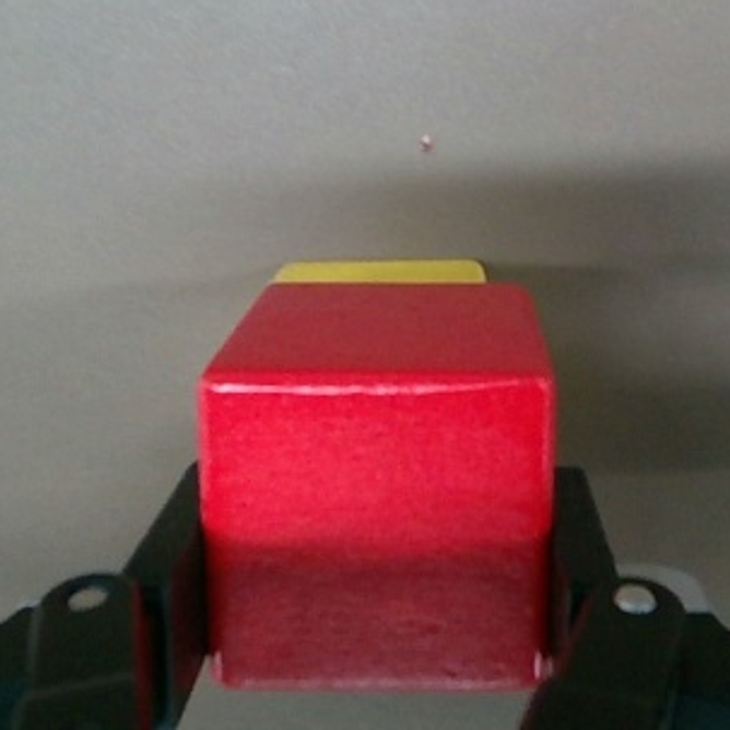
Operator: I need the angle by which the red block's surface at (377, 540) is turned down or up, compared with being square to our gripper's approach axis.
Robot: down by 1°
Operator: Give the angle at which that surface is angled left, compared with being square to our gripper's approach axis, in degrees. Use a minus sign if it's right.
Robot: -2
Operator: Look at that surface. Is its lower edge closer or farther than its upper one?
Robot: farther
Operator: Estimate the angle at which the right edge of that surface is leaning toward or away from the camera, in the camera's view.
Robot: toward the camera by 2°
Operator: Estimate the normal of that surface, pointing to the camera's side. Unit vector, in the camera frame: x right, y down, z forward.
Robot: x=-0.05, y=0.31, z=-0.95
